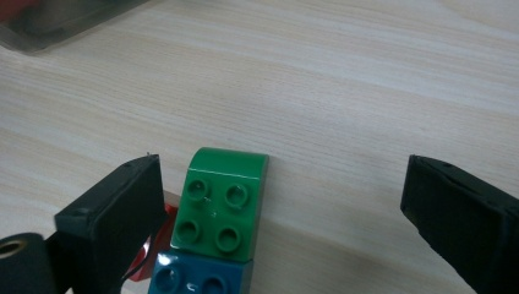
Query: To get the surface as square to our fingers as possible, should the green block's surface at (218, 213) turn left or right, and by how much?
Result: Turn it 4° right
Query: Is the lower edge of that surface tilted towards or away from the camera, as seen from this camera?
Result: Towards the camera
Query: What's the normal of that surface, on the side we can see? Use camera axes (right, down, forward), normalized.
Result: [-0.04, -0.38, -0.93]
